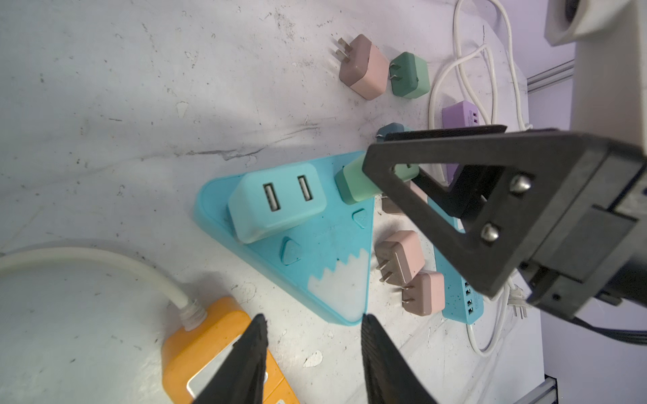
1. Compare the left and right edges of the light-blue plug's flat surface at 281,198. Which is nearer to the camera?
the left edge
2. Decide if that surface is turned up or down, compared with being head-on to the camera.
up
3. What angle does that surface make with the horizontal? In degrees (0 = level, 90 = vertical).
8 degrees
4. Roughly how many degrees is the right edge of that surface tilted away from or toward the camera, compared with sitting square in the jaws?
away from the camera by 28 degrees
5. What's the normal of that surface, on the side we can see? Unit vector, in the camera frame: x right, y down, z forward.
x=0.49, y=-0.21, z=-0.85
